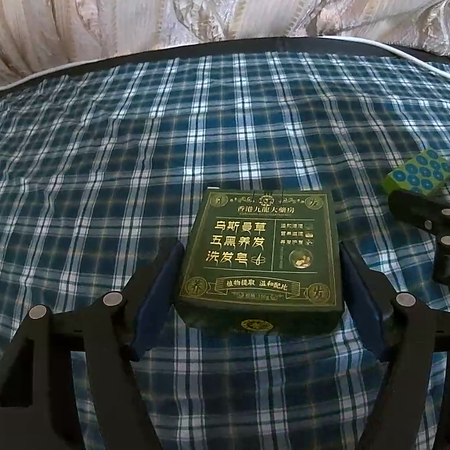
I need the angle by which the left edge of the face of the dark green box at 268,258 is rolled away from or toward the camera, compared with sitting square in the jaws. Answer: 2 deg away from the camera
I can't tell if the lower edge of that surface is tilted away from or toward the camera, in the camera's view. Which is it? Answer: toward the camera
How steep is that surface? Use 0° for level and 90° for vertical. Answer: 3 deg
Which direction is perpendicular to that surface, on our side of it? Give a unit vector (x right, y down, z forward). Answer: x=-0.12, y=-0.51, z=-0.85
